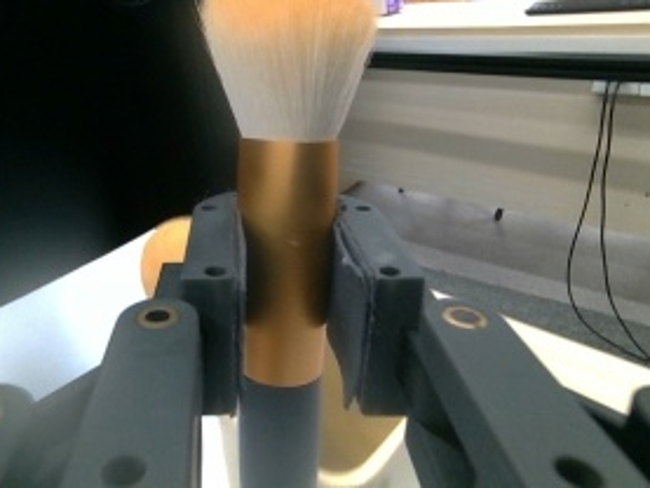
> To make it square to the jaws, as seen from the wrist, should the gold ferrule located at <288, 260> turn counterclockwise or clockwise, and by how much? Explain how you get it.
Ends: lower <284, 385>; upper <293, 140>
Axis, upper to lower (right, down, forward): (-0.06, 0.93, 0.37)
Fingers: (-0.16, -0.37, 0.92)
Result: 0 degrees.
